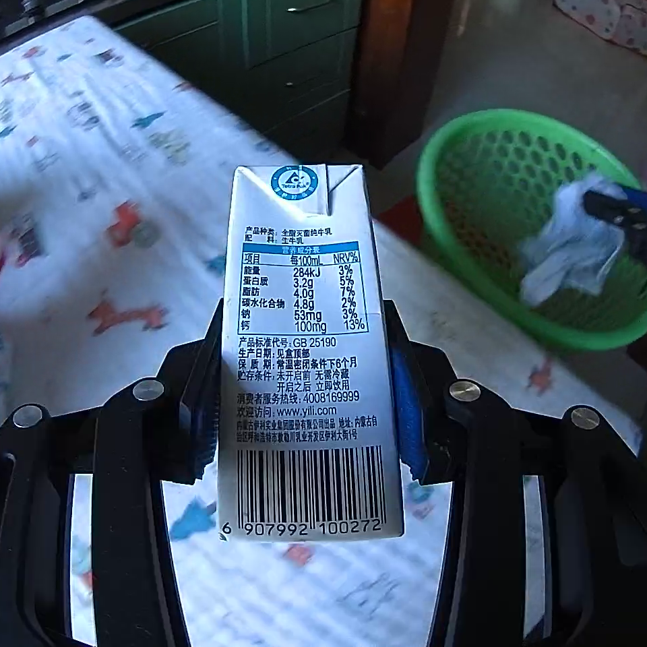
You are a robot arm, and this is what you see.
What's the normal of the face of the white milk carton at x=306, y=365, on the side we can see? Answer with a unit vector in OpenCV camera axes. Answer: x=0.02, y=-0.37, z=-0.93
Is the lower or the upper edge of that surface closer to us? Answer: Lower.
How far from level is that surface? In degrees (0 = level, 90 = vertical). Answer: 5°.
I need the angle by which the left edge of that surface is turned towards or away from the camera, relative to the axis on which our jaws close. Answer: 2° away.
